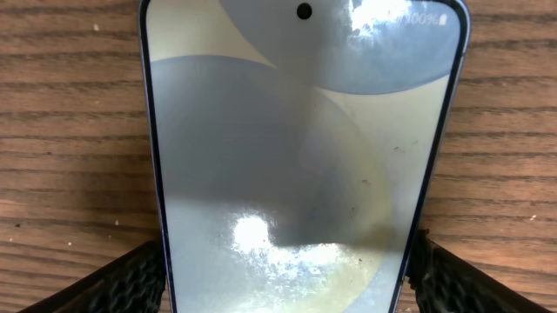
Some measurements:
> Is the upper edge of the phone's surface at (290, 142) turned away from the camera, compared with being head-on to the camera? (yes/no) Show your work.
Normal (right, down, forward): [-0.03, 0.35, -0.94]
Result: no
